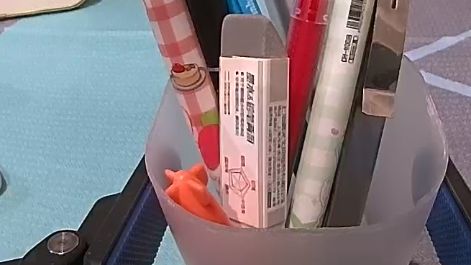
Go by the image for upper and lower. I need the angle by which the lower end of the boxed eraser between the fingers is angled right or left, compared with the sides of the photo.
0°
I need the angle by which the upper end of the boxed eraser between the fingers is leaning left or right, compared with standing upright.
6° right
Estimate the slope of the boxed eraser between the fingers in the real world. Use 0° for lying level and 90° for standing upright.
60°
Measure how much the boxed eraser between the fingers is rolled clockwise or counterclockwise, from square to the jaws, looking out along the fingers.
0°
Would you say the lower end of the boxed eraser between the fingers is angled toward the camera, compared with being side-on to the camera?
no
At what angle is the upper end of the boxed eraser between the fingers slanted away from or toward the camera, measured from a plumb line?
29° away
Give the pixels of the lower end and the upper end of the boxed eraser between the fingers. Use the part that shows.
column 255, row 228 and column 254, row 15
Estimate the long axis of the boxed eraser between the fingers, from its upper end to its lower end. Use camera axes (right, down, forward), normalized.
[0.01, 0.97, 0.25]
